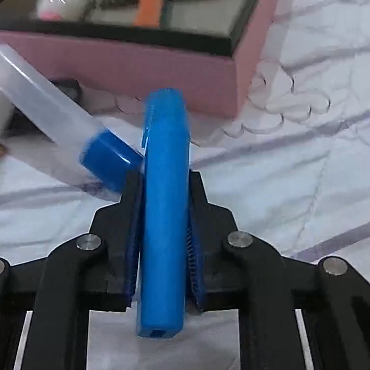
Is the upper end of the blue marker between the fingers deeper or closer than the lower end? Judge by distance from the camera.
Deeper.
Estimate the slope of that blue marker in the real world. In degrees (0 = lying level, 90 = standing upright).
1 deg.
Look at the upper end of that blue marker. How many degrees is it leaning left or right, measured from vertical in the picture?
1 deg right.
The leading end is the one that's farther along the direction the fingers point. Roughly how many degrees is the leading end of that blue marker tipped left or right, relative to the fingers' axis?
2 deg right.
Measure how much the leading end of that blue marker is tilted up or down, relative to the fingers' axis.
30 deg up.
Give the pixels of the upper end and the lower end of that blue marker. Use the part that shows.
(168, 89) and (162, 338)
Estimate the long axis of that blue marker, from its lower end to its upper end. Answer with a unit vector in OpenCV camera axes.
[-0.02, -0.86, 0.51]
